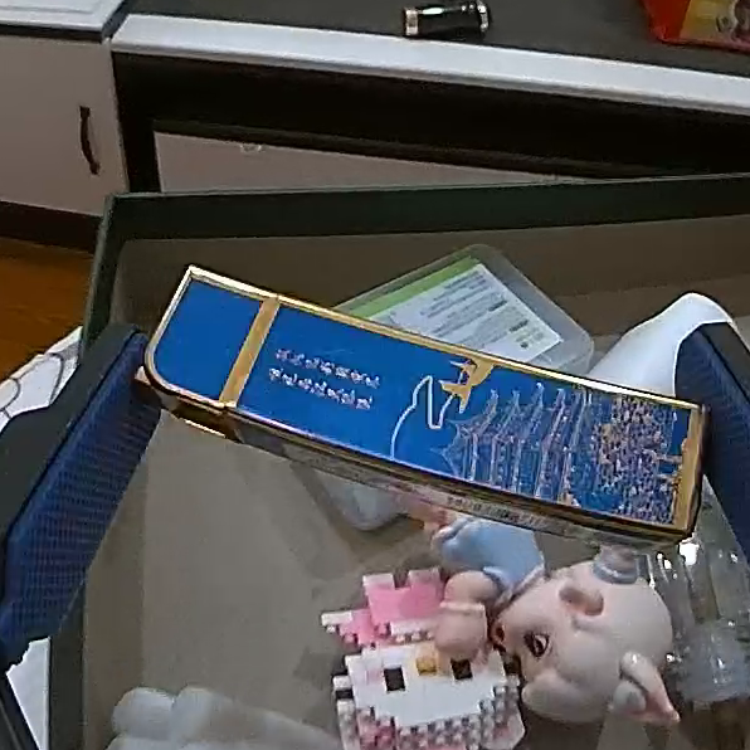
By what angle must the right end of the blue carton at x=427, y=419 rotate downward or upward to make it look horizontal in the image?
turn it up by 17°

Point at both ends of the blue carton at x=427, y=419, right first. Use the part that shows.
x=703, y=492 and x=158, y=321

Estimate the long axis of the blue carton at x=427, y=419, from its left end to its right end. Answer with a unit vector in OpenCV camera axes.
x=0.95, y=0.32, z=-0.03

